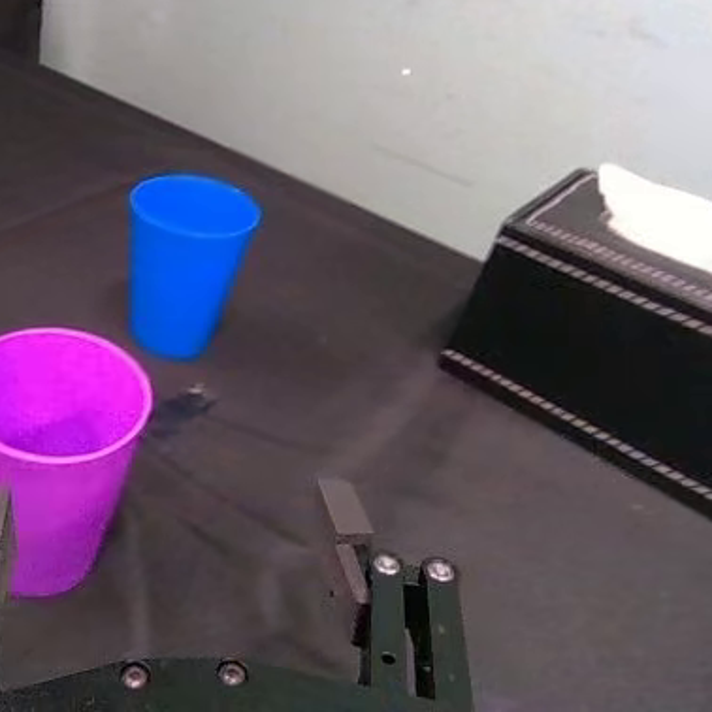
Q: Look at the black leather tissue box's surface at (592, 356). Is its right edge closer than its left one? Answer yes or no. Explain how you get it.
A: Normal (right, down, forward): [-0.49, 0.40, -0.78]
Result: Yes.
